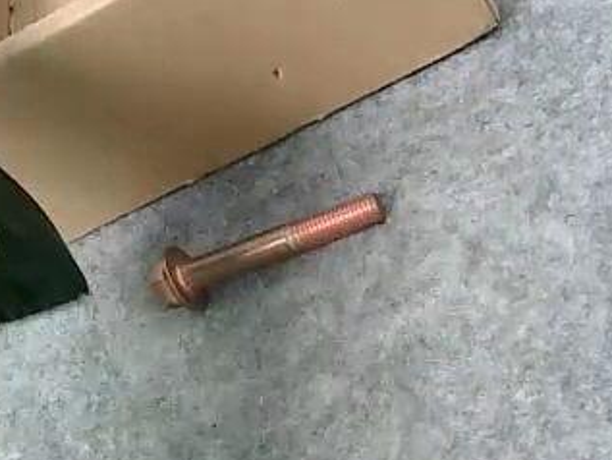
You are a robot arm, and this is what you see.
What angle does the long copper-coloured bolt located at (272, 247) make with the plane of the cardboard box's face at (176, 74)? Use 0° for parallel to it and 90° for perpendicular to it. 2°.
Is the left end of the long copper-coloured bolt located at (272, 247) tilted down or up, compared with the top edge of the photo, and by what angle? 20° down.
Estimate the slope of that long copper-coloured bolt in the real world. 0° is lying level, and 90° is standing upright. 4°.
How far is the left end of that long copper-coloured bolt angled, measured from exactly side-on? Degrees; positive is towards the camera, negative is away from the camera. -22
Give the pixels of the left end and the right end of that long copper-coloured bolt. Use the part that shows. (154, 290) and (383, 206)
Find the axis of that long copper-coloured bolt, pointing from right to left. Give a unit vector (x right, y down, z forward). (-0.87, 0.36, 0.33)
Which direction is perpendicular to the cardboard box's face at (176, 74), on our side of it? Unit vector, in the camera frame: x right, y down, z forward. (0.13, 0.79, -0.60)
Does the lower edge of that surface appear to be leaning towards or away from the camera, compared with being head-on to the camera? Away.
